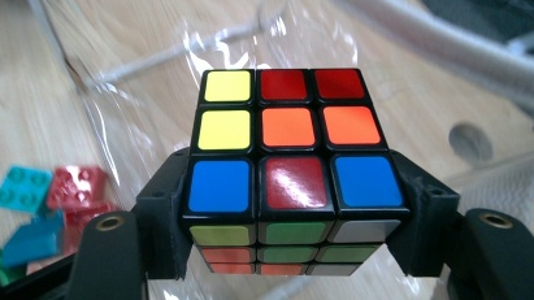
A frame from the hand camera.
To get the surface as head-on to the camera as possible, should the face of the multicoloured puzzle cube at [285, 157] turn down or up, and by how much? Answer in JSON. {"turn": "down", "degrees": 32}
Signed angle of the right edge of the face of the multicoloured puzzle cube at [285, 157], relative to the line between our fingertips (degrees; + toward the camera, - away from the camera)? 1
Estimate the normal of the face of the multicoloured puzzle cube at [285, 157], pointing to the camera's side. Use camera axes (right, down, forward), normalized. x=0.01, y=-0.55, z=-0.83
